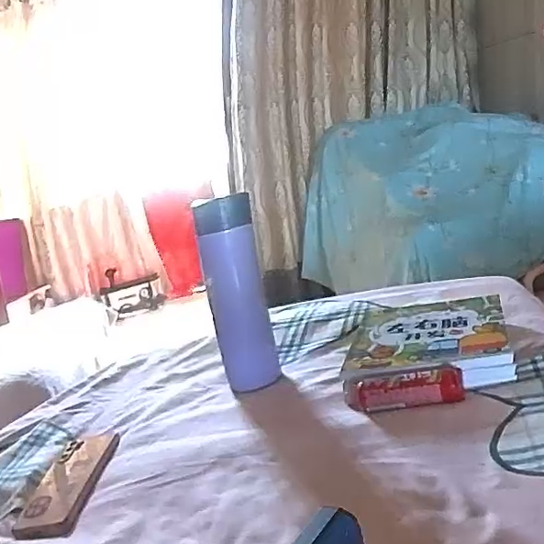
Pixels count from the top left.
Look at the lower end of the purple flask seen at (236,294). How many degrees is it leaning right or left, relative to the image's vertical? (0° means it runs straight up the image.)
Right by 11 degrees.
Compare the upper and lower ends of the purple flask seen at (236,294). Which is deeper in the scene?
The lower end.
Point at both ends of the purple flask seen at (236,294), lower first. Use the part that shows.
(258,390) and (220,196)
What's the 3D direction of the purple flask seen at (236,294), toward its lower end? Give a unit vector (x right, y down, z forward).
x=0.20, y=0.97, z=0.12
